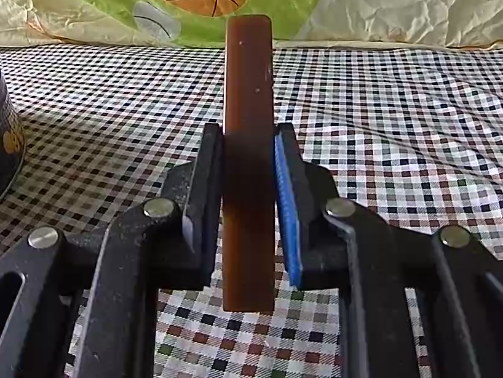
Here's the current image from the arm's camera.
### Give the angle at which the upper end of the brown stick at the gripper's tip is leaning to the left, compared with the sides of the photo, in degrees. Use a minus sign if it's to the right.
-1

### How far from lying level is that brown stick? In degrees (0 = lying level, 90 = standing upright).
45°

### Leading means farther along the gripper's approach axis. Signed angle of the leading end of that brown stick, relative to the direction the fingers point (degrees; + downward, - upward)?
-50

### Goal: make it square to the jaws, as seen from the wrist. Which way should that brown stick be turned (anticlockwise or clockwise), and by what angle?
turn it 1° anticlockwise

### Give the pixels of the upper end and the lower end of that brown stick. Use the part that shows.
251,15 and 246,312

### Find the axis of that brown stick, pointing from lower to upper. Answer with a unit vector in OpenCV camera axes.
(0.01, -1.00, 0.04)

